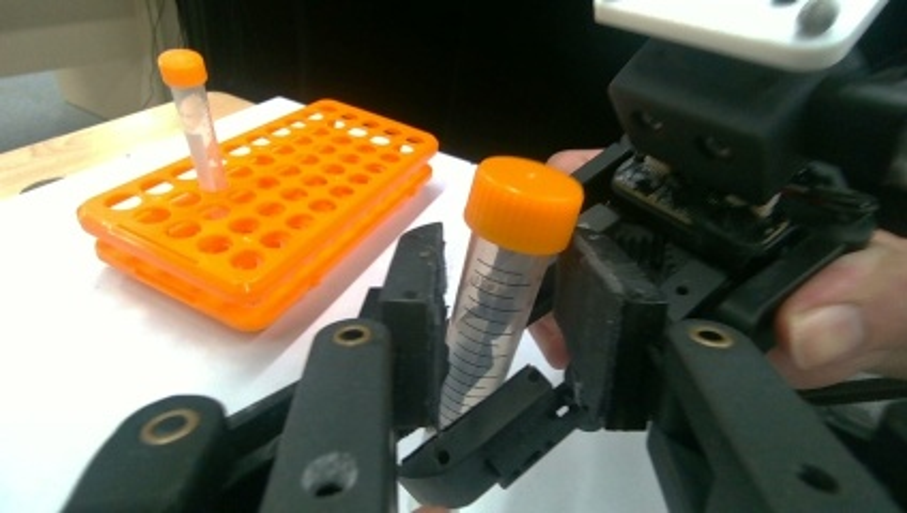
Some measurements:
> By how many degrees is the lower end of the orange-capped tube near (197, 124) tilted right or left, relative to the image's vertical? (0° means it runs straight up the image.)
15° right
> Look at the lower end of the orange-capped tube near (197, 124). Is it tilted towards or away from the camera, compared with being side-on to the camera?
away from the camera
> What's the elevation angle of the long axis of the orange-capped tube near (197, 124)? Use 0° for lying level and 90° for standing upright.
81°
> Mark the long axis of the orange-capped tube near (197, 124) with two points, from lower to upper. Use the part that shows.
(214, 190) and (178, 50)
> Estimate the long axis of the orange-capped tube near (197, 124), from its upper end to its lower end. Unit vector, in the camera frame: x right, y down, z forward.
(-0.17, 0.66, 0.73)
